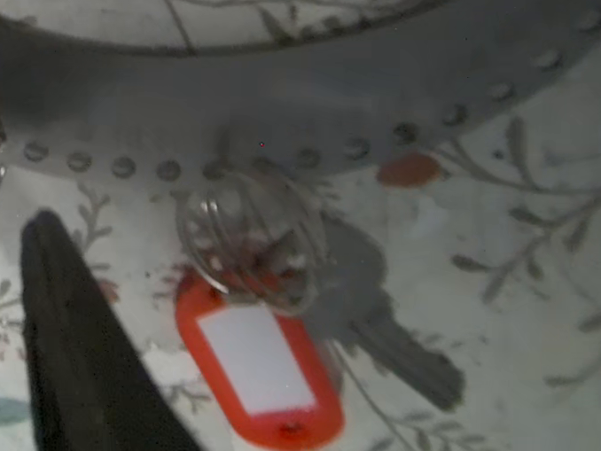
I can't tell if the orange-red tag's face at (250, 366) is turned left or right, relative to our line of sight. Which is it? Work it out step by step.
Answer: Normal (right, down, forward): [0.32, 0.68, -0.66]
Result: right
